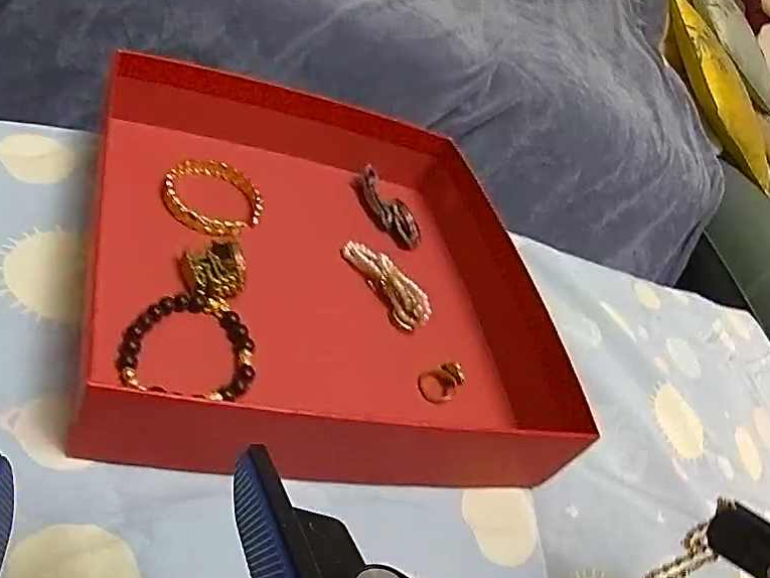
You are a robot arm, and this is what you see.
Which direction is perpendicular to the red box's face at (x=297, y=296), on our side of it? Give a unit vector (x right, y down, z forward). x=0.49, y=-0.66, z=-0.58
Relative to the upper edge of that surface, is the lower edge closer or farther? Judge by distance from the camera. closer
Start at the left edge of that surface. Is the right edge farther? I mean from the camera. yes
